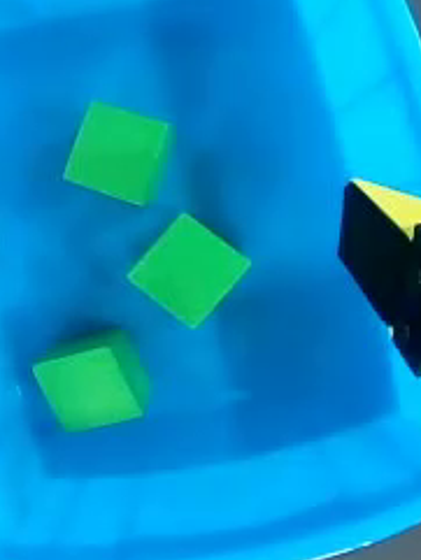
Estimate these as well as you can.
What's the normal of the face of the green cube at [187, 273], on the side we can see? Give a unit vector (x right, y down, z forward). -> x=0.04, y=0.12, z=-0.99
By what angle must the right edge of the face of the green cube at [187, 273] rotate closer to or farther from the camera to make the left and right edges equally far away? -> 0 degrees.
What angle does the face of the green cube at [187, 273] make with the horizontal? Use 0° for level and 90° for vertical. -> 1 degree.
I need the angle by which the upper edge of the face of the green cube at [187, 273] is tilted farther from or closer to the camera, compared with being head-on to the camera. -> Closer to the camera by 6 degrees.
